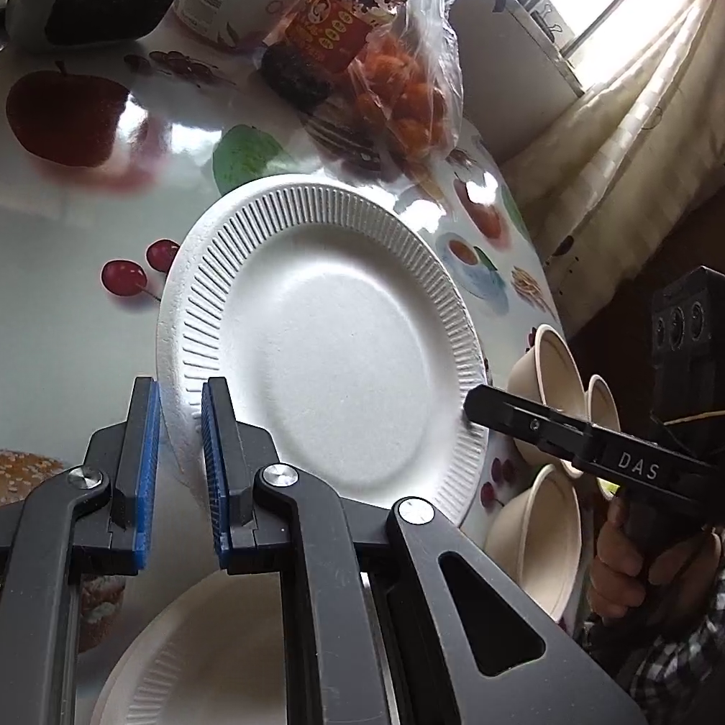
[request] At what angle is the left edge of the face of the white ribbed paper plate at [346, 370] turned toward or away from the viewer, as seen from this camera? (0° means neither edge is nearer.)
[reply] Toward the viewer by 41 degrees.
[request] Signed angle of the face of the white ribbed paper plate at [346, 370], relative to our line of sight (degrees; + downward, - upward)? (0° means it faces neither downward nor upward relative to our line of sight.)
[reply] -17
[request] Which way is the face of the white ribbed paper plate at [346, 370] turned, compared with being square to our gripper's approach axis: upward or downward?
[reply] Upward.
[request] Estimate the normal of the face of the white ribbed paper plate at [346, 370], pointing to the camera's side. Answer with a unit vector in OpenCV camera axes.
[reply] [0.66, -0.24, -0.71]
